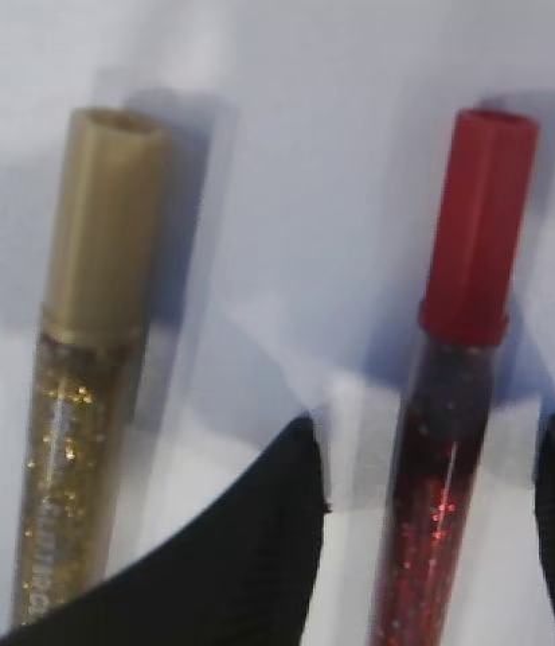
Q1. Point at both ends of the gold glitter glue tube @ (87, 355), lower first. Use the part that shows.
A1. (51, 623) and (120, 110)

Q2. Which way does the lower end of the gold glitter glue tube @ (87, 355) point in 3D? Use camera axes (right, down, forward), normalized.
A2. [-0.21, 0.86, 0.46]

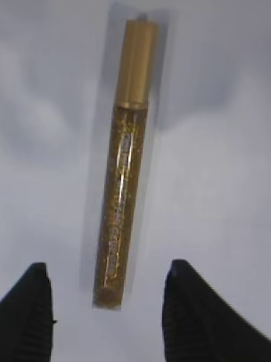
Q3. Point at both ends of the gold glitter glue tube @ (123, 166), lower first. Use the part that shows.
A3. (106, 308) and (141, 19)

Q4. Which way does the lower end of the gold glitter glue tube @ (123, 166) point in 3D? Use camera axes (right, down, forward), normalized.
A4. [-0.12, 0.93, 0.33]

